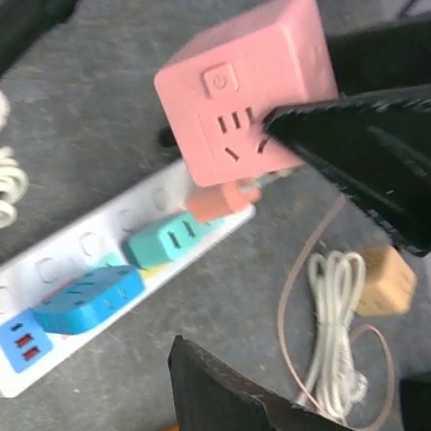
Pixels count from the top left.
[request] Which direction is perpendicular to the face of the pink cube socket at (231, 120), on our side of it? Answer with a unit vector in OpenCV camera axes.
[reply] x=-0.30, y=0.51, z=-0.81
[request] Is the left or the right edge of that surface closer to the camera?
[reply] The right edge
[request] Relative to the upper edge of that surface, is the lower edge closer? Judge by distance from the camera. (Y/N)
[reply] N
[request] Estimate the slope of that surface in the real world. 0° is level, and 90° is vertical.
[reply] 78 degrees
